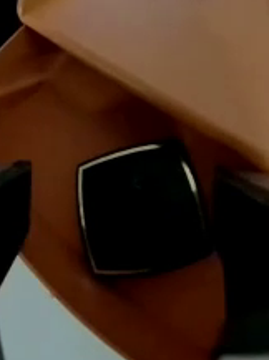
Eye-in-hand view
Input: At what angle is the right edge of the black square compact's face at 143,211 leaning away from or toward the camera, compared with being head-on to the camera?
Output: toward by 10 deg
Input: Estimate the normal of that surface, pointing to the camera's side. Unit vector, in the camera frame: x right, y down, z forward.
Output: x=-0.20, y=-0.16, z=-0.97
